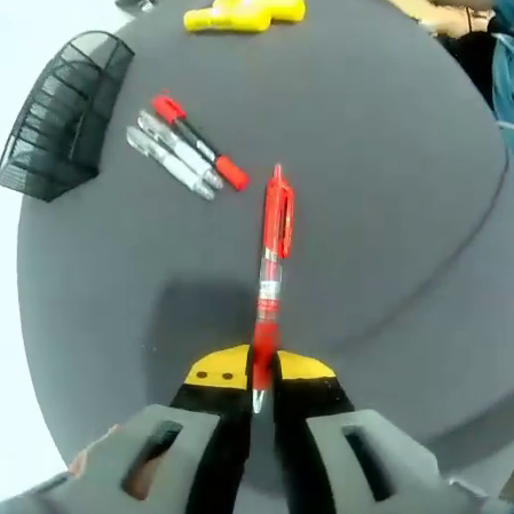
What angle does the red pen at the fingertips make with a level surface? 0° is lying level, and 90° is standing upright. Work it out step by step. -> Ends: upper [281, 164]; lower [257, 412]
Axis, lower to upper (right, down, forward): [0.10, -0.99, 0.09]
Up: [-0.28, -0.09, -0.96]
Result: 1°.
